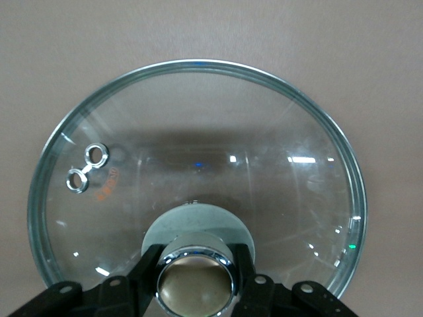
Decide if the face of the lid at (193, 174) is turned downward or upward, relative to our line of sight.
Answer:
down
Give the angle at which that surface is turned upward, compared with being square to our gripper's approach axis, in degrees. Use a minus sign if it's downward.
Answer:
-7
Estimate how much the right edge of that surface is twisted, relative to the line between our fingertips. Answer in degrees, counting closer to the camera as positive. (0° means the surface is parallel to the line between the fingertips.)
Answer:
-1
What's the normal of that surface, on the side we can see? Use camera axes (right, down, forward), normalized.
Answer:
[0.01, 0.20, -0.98]
